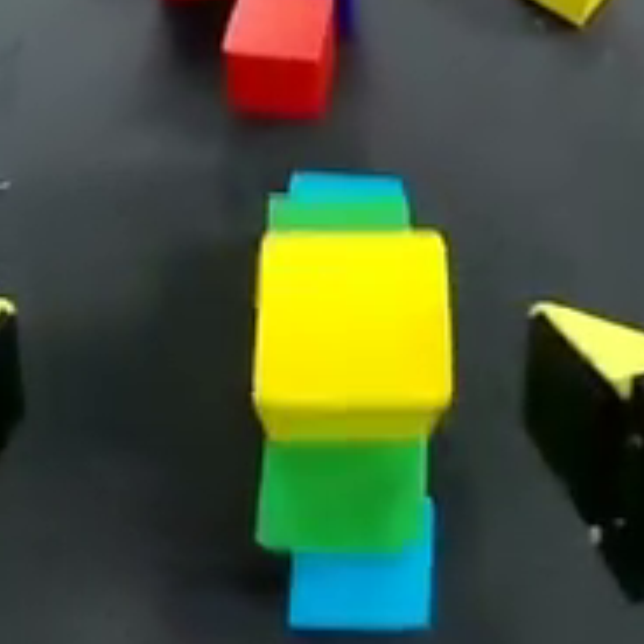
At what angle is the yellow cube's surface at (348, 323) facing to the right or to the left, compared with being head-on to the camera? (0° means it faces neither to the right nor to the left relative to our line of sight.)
2 degrees right.
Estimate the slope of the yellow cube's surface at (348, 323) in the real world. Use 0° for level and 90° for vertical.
0 degrees.
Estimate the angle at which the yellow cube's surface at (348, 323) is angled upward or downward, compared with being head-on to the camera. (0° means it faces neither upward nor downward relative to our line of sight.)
19 degrees up.
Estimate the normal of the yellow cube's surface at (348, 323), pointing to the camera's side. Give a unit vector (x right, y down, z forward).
[0.00, -0.32, -0.95]
